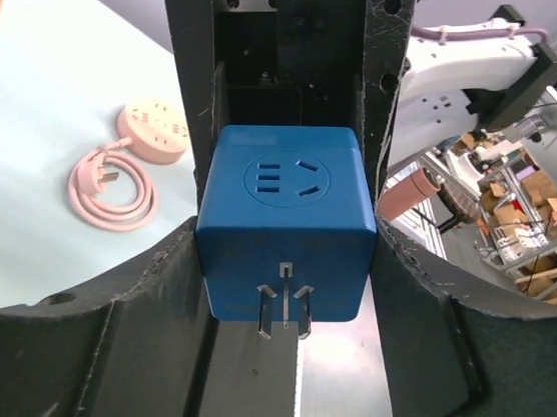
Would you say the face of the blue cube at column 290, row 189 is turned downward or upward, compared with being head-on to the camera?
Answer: Up.
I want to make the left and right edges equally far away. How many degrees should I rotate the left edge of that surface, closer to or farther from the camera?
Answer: 0°.
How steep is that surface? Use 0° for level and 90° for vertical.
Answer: 40°.
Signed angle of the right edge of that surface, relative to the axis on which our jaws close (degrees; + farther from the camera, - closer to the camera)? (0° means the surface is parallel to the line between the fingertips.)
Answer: 0
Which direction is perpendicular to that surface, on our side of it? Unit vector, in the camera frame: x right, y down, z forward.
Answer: (-0.02, -0.70, -0.71)
